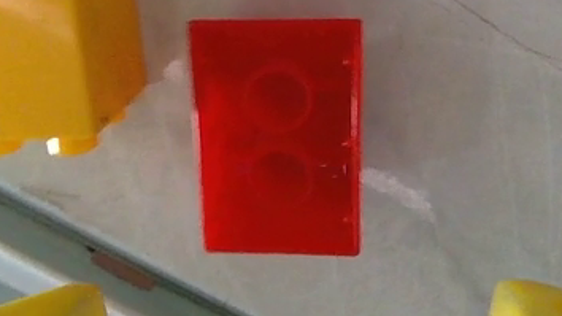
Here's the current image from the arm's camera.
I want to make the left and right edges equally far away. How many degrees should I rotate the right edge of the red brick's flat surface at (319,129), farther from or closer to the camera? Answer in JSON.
{"turn": "farther", "degrees": 4}
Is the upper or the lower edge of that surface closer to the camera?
the upper edge
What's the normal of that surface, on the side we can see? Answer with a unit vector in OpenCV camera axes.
[-0.12, 0.39, -0.91]
